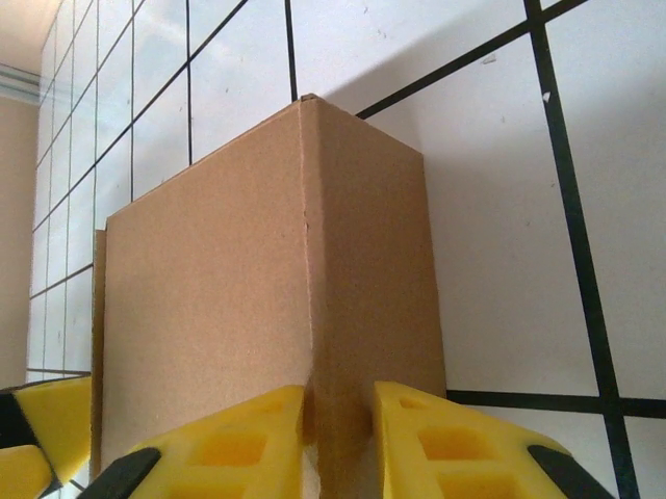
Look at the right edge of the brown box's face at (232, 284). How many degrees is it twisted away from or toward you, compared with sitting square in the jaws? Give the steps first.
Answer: Normal (right, down, forward): x=-0.70, y=-0.07, z=-0.71
Line between the fingertips: x=1.00, y=-0.02, z=-0.01
Result: 43 degrees toward
